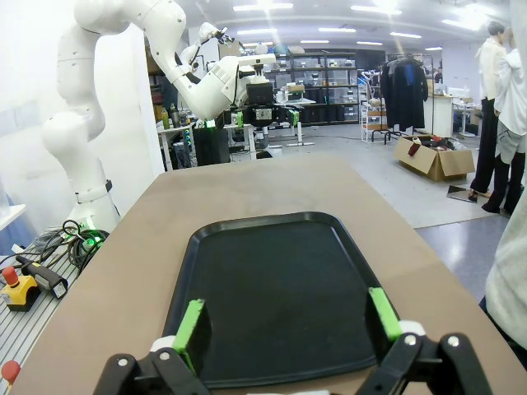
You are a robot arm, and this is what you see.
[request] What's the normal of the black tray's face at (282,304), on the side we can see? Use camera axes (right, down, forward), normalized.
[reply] x=-0.10, y=-0.92, z=-0.39
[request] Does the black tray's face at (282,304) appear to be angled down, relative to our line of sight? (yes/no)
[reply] no
